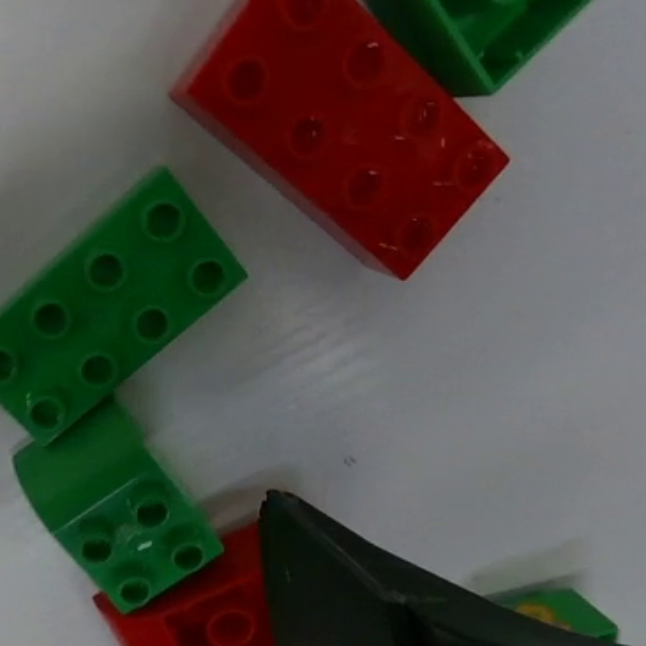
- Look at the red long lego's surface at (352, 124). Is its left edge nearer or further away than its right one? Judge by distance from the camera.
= nearer
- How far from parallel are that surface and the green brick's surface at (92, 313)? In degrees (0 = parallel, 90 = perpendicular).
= 2°
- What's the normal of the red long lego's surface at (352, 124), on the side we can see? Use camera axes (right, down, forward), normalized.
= [0.36, 0.27, -0.89]
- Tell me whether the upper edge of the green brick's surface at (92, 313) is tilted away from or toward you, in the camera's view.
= toward
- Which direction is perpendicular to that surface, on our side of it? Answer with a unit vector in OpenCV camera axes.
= [0.39, 0.26, -0.88]
